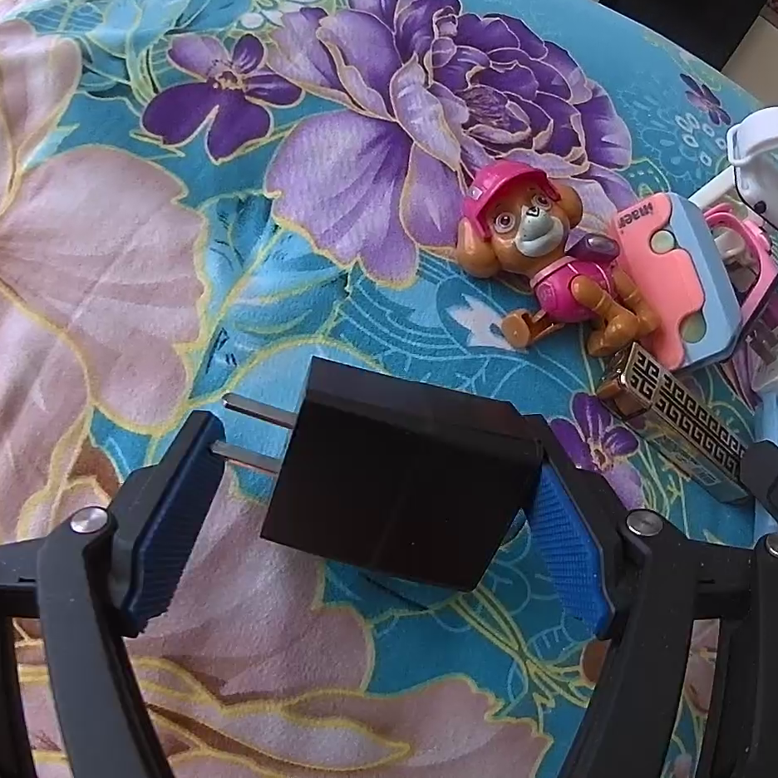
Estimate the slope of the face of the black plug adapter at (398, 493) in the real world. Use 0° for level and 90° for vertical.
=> 38°
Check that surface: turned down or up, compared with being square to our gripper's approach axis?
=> up
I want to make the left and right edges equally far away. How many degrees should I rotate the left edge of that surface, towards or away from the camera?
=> 0°
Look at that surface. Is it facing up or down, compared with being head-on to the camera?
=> down
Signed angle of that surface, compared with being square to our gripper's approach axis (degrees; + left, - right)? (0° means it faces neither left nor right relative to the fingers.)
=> 4
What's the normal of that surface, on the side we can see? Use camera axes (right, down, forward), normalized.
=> [-0.01, 0.31, -0.95]
